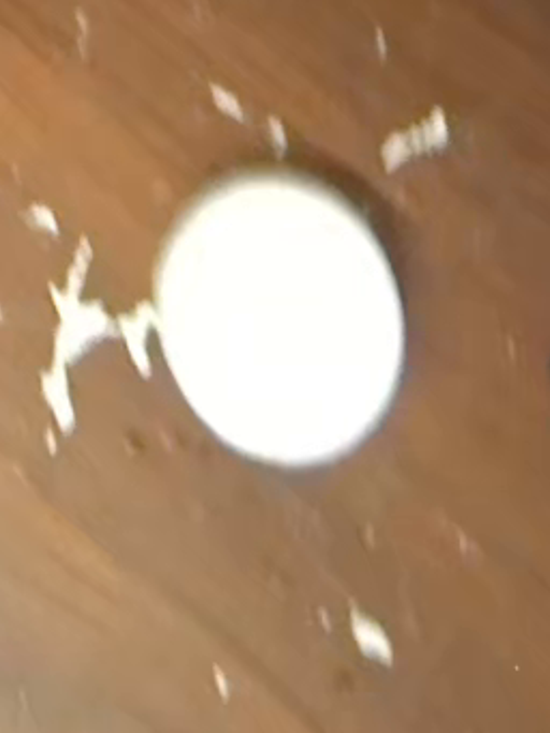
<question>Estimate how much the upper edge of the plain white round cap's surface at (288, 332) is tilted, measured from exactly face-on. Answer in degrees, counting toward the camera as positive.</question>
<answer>6</answer>
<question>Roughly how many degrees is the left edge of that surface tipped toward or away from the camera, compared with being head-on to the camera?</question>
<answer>Toward by 8 degrees.</answer>
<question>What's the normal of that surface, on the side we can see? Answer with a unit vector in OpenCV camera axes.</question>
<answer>[0.12, 0.13, -0.98]</answer>
